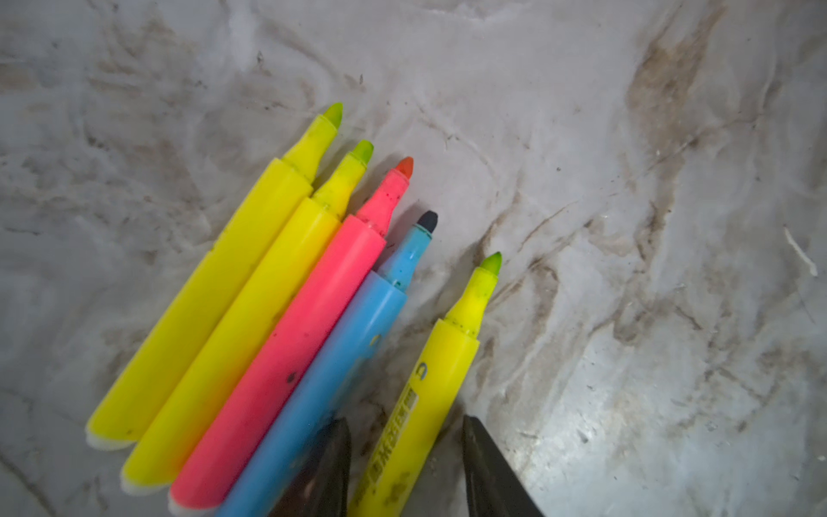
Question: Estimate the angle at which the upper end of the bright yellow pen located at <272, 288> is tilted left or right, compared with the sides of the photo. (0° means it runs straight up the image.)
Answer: right by 34°

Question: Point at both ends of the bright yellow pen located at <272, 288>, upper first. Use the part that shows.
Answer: <369, 142> and <134, 495>

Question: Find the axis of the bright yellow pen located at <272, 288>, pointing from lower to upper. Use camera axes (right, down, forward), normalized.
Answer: x=0.56, y=-0.82, z=0.12

